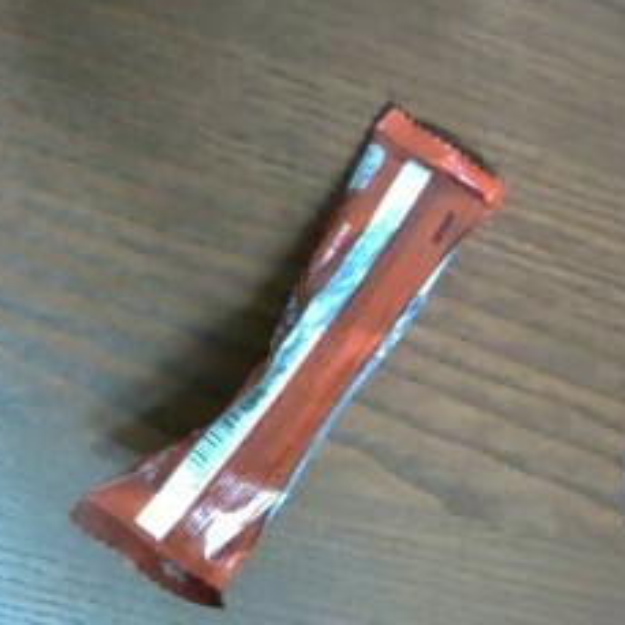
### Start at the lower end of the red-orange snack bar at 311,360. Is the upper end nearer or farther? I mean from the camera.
farther

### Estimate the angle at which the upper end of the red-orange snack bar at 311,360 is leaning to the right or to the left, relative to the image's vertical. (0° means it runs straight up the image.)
to the right by 34 deg

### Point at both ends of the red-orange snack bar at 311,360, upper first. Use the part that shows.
456,145 and 154,590

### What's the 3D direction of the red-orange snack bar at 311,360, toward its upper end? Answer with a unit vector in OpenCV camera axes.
(0.55, -0.79, 0.27)

